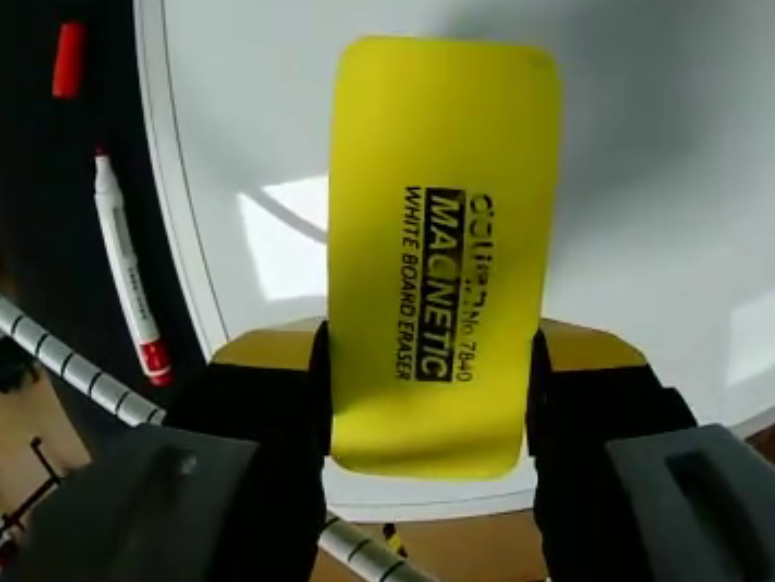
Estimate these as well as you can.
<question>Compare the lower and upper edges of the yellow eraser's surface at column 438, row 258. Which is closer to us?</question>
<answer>the upper edge</answer>
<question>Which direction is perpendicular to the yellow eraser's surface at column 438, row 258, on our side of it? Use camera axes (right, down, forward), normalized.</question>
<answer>[-0.10, 0.28, -0.95]</answer>
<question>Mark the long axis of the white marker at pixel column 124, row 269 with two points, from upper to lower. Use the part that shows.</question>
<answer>column 99, row 149 and column 164, row 384</answer>
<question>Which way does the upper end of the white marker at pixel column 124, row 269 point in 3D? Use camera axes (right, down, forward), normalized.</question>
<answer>[-0.17, -0.91, -0.37]</answer>
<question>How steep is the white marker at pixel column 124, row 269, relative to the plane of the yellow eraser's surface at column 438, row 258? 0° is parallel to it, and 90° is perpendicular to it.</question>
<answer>7°</answer>
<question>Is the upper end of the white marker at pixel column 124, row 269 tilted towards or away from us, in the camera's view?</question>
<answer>towards us</answer>
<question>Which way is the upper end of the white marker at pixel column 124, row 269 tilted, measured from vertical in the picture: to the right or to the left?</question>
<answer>to the left</answer>
